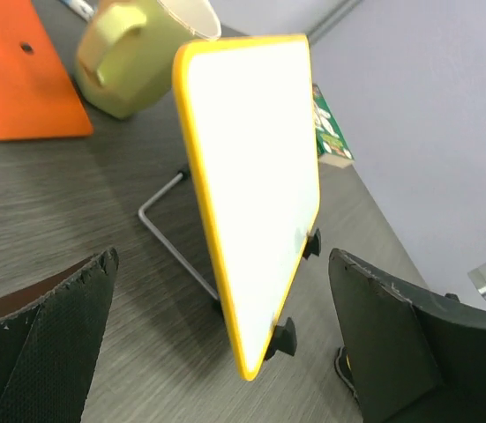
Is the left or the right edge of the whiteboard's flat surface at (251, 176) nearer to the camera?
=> the left edge
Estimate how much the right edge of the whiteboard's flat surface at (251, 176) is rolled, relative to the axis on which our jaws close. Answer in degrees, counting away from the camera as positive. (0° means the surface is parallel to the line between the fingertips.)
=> 66
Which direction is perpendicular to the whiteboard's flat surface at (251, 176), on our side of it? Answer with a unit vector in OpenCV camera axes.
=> (0.93, 0.01, -0.37)
